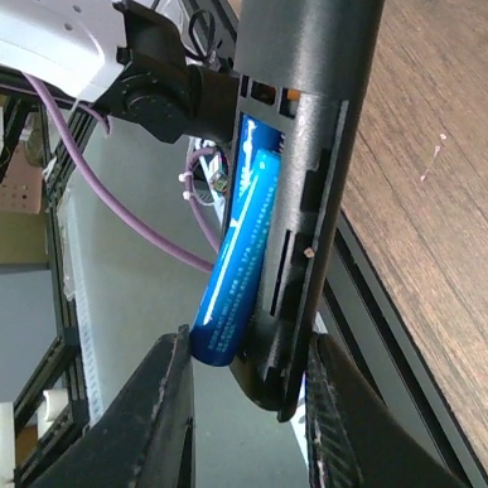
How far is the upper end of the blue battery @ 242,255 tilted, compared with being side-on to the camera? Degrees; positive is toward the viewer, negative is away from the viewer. 15
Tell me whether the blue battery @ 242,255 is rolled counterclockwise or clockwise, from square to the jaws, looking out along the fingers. CW
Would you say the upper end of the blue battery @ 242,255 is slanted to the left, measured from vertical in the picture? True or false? false
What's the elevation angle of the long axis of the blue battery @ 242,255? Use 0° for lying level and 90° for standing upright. 0°
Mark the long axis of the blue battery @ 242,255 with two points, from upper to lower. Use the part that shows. 270,152 and 212,365
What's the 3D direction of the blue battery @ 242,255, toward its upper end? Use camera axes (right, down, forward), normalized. x=0.26, y=-0.94, z=-0.22
